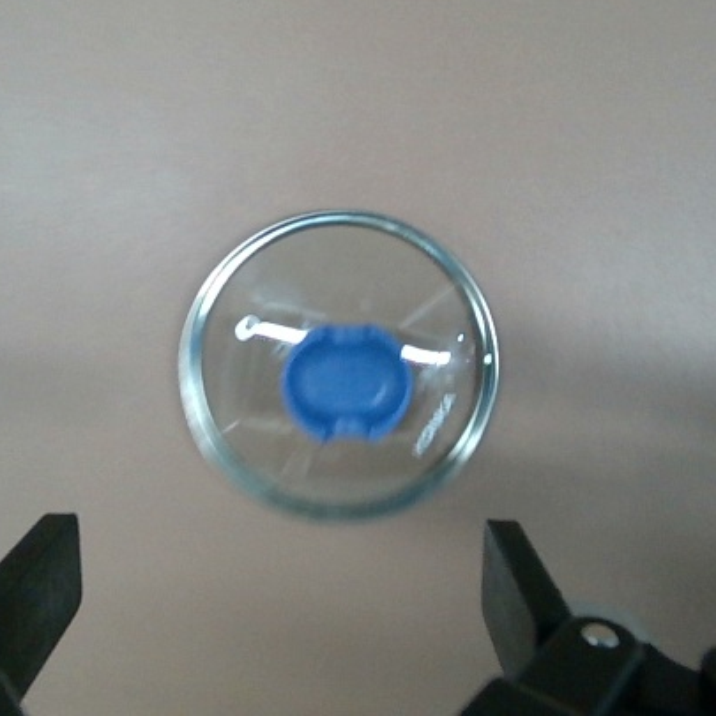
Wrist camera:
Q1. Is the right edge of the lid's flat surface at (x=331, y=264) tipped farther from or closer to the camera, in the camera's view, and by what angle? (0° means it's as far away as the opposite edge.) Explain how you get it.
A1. Normal (right, down, forward): x=0.07, y=0.12, z=-0.99
Result: 2 degrees farther from the camera.

